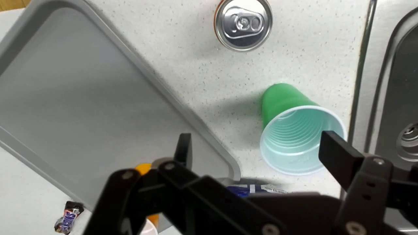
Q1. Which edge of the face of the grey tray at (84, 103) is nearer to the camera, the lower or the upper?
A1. upper

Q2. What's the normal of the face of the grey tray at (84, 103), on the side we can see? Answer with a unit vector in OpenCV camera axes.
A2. (-0.06, 0.46, -0.89)

